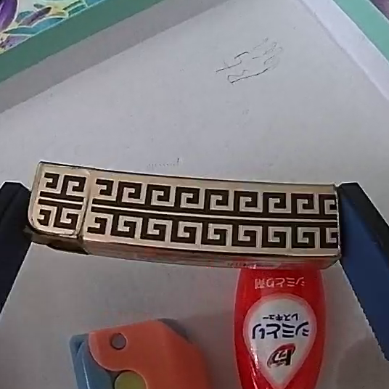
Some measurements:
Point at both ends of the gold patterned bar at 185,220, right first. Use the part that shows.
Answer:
341,232 and 30,196
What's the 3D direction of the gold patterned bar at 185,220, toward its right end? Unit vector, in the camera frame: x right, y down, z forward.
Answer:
[0.99, 0.11, -0.02]
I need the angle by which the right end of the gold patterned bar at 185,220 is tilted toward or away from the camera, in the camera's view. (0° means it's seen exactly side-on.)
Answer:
2° toward the camera.
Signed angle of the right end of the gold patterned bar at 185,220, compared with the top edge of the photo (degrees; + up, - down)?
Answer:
-7
